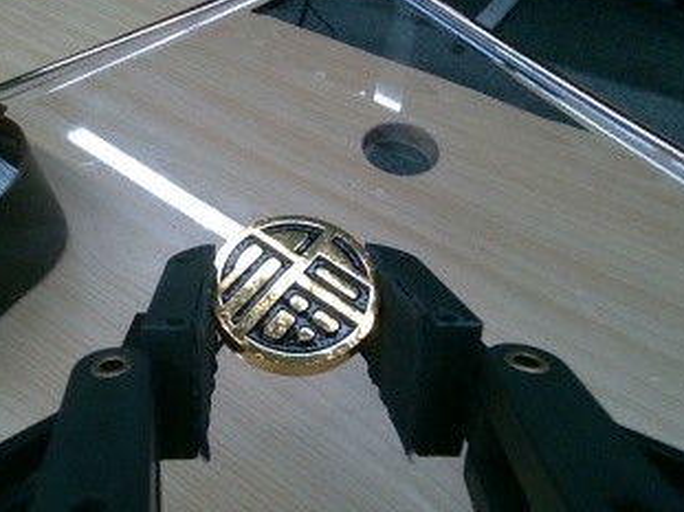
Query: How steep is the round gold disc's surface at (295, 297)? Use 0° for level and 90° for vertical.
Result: 6°.
